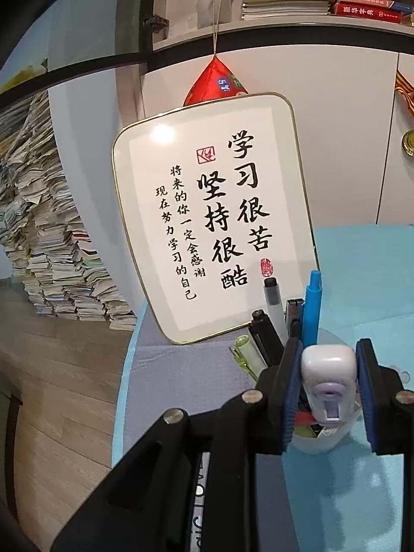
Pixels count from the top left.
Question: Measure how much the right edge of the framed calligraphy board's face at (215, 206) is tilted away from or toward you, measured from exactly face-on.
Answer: Toward by 1°

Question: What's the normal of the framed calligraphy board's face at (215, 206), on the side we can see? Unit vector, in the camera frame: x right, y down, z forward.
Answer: [-0.03, 0.27, -0.96]

